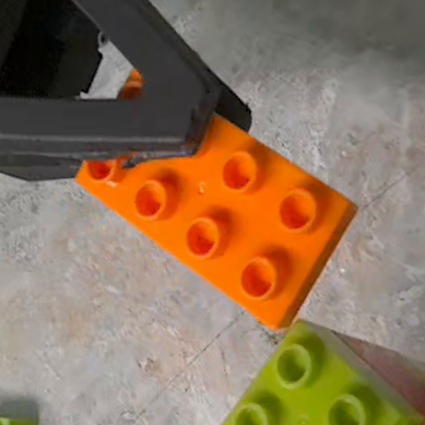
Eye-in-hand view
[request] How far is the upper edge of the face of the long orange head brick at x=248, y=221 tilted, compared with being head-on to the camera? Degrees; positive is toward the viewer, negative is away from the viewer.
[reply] -7
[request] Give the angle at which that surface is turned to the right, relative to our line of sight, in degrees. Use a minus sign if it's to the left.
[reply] -14
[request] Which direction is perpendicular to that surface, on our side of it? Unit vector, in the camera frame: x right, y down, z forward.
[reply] x=-0.28, y=-0.12, z=-0.95
